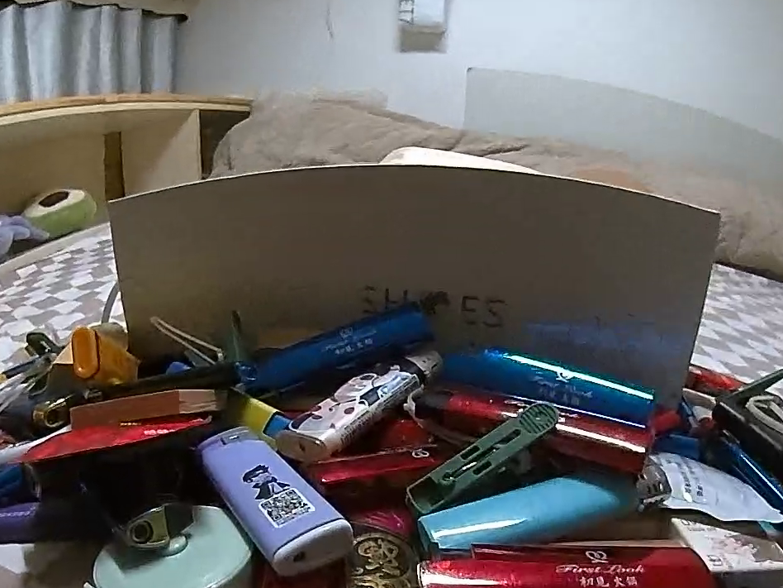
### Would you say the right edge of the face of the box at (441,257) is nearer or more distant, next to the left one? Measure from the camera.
nearer

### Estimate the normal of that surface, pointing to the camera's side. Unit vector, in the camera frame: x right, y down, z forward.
[-0.26, 0.20, -0.95]

